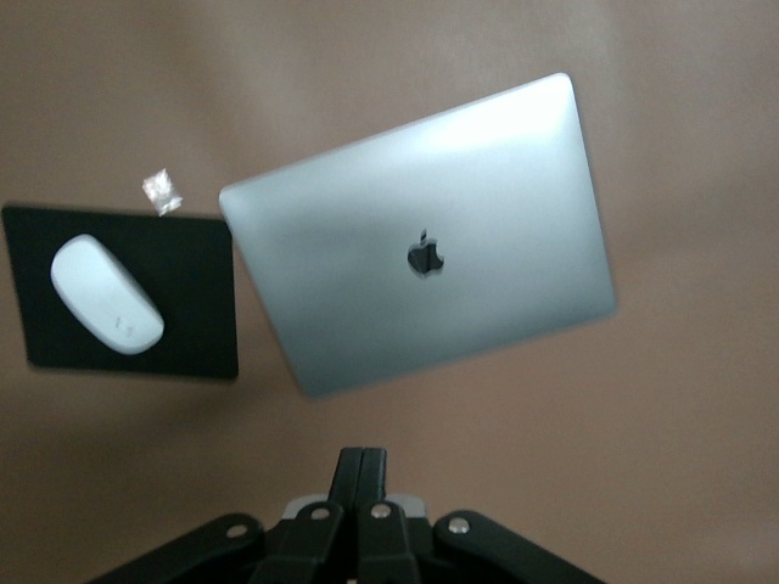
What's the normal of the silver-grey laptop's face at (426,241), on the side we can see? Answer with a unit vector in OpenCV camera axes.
x=-0.03, y=0.29, z=-0.96
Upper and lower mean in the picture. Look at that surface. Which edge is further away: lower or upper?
the lower edge
